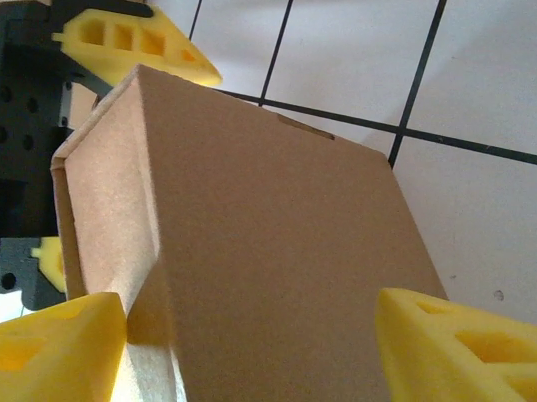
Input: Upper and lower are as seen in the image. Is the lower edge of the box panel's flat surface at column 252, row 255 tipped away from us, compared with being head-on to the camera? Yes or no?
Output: no
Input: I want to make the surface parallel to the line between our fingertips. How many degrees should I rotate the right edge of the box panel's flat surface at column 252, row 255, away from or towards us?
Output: turn it towards us by 44 deg
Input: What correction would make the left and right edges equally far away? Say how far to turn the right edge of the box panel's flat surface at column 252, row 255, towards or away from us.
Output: turn it towards us by 47 deg
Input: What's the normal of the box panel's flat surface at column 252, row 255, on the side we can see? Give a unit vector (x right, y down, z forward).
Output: (0.72, -0.39, -0.57)
